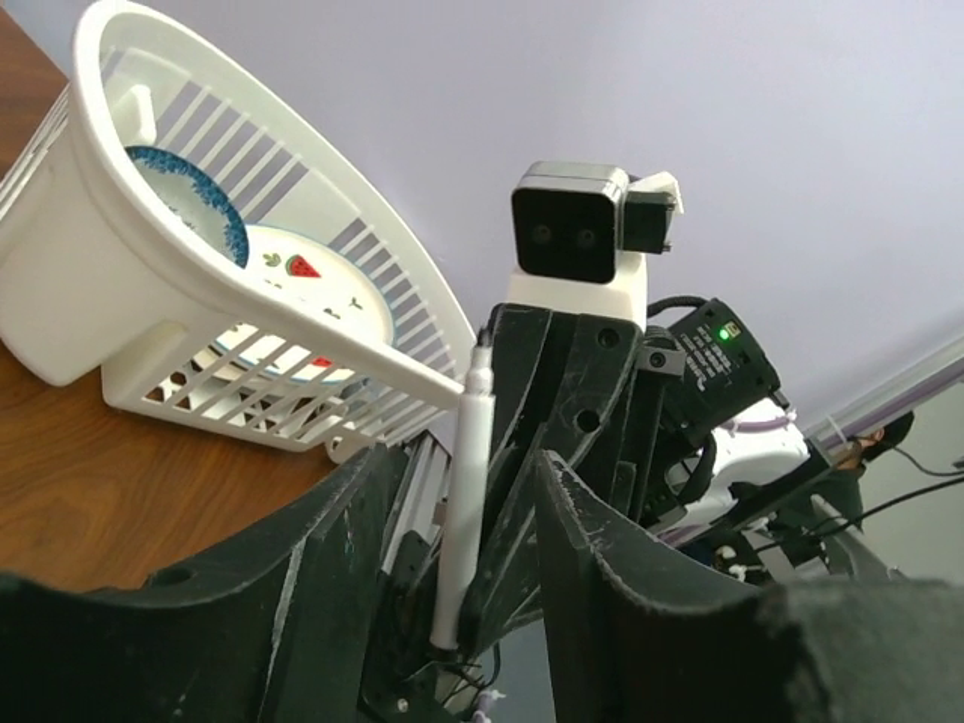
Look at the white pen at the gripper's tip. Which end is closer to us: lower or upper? the upper end
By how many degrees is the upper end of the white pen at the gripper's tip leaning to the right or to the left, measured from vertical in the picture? to the right by 8 degrees
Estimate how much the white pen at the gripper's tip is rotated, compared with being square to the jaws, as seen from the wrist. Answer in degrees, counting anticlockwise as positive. -10
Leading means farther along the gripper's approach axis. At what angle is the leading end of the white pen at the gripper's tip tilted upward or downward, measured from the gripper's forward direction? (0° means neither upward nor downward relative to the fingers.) upward by 50 degrees
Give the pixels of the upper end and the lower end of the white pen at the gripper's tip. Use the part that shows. <489, 329> and <445, 650>
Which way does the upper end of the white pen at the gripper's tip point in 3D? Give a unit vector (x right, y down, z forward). (0.14, -0.98, -0.13)
